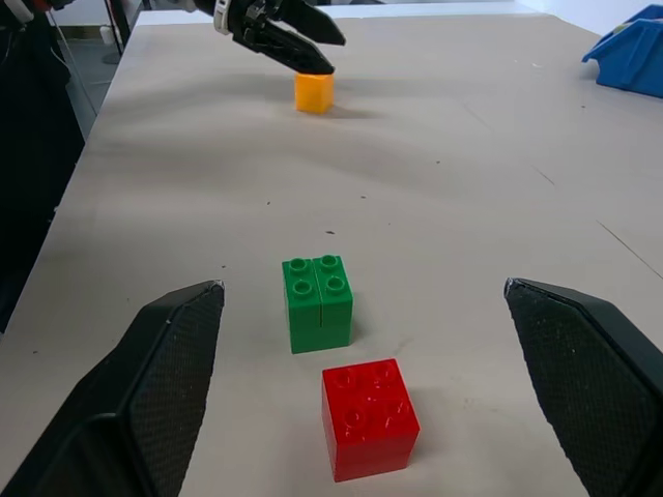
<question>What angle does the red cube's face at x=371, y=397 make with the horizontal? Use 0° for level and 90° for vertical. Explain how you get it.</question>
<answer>Normal (right, down, forward): [-0.02, -0.67, -0.74]
Up: [0.03, -0.75, -0.66]
Result: 7 degrees</answer>
